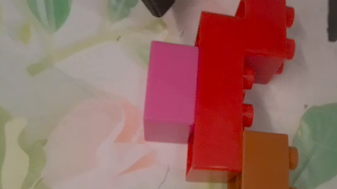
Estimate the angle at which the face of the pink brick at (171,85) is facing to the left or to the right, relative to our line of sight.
To the right by 2 deg
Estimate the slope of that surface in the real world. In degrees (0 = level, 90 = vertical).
3 deg
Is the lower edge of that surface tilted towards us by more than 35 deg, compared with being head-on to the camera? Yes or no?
No
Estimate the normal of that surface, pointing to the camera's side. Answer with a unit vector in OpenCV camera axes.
(0.03, -0.29, -0.96)
